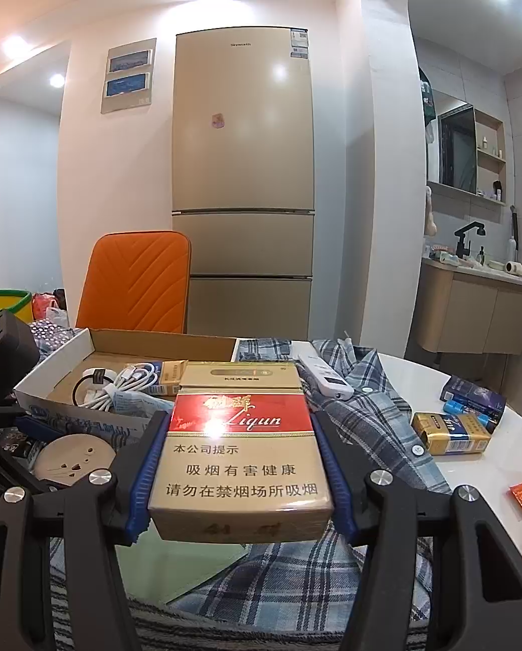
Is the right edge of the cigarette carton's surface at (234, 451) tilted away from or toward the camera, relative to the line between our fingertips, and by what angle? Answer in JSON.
{"direction": "away", "degrees": 1}
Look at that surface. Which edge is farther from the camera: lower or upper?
Upper
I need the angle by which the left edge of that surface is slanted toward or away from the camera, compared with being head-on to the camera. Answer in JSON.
{"direction": "none", "degrees": 0}
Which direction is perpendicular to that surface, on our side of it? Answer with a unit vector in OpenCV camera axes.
(0.04, -0.91, -0.42)
